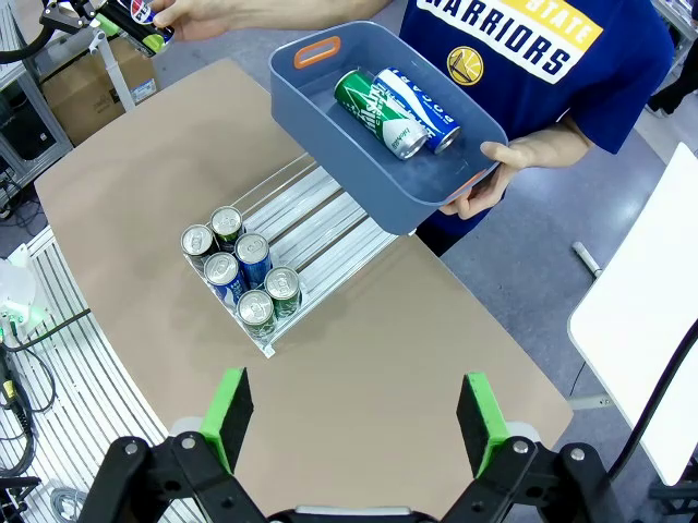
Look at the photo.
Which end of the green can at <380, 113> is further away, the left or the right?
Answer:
left
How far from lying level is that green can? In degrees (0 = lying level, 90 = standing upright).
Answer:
2°
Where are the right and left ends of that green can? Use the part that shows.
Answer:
<420, 148> and <340, 79>
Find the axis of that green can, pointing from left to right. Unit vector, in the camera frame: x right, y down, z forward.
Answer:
(0.67, 0.72, -0.16)
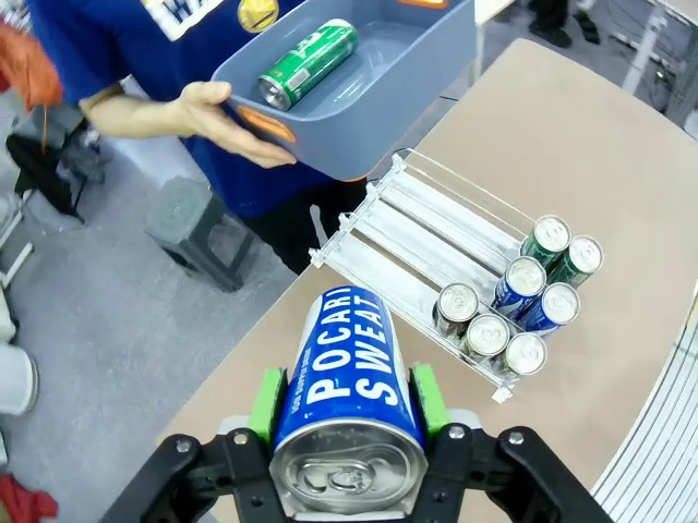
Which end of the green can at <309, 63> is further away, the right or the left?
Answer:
right
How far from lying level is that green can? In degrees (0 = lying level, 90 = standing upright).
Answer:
2°
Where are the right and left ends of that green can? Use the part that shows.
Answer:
<353, 26> and <266, 101>
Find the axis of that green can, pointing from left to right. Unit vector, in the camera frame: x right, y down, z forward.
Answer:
(0.63, -0.76, 0.16)
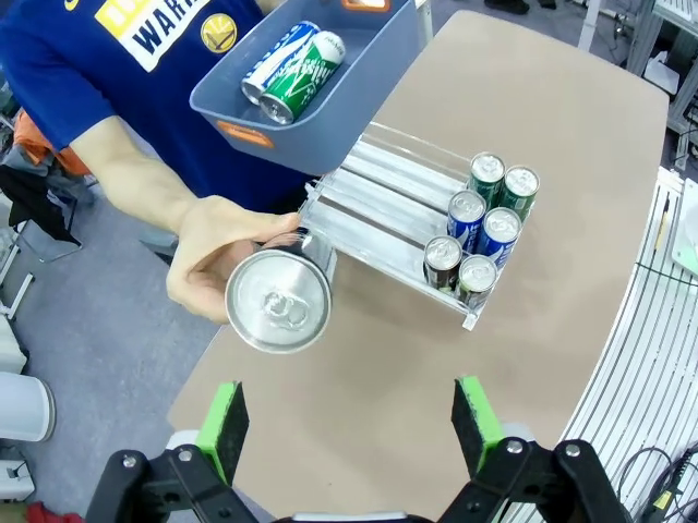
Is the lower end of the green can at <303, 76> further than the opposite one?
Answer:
no
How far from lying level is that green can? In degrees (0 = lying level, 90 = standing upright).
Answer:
4°
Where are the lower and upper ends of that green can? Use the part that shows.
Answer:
<270, 118> and <337, 35>
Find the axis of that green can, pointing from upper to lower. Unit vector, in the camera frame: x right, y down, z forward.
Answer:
(-0.52, 0.85, -0.11)
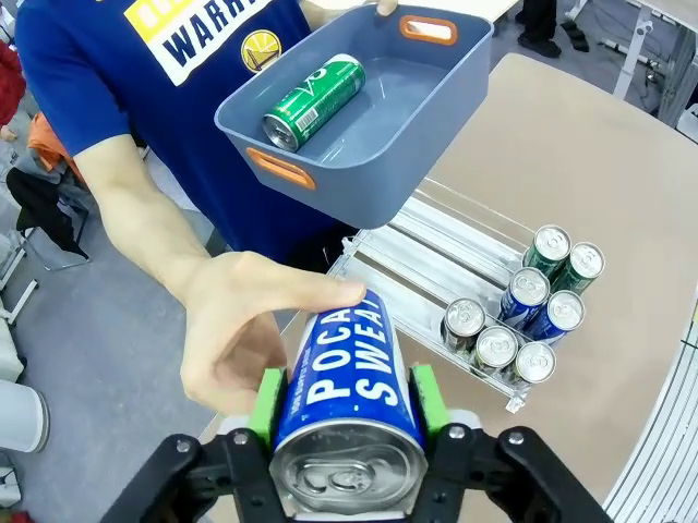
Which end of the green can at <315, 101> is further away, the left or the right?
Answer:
right
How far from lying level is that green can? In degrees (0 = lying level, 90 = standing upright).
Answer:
2°
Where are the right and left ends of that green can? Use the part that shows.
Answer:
<358, 62> and <273, 142>
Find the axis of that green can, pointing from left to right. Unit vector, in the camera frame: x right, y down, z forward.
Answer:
(0.59, -0.76, 0.27)
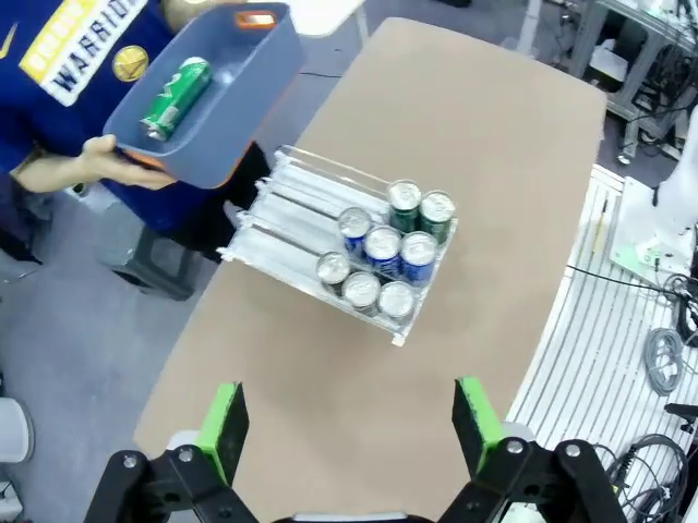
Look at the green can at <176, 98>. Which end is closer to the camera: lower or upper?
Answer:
lower
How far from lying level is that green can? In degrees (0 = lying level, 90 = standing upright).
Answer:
0°
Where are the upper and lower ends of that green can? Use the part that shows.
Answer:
<206, 60> and <149, 136>
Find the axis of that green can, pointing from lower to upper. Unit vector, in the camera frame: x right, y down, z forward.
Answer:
(0.45, -0.87, 0.20)
